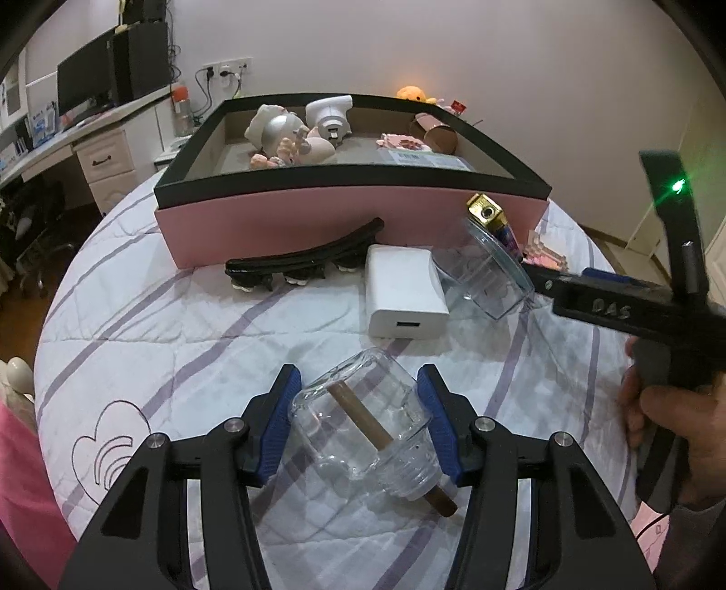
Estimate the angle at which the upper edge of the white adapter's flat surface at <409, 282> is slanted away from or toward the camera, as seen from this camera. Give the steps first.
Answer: Normal (right, down, forward): (0.11, -0.65, -0.75)
Result: 44° away
